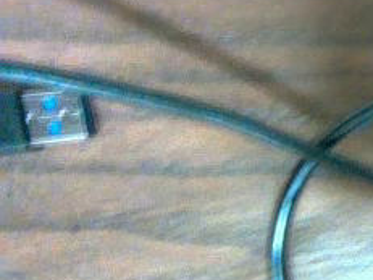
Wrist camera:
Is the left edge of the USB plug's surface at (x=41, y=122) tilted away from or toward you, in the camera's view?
away from me

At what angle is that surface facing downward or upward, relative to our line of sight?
downward by 3°

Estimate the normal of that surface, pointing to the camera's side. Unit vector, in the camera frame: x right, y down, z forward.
[-0.35, 0.06, -0.94]

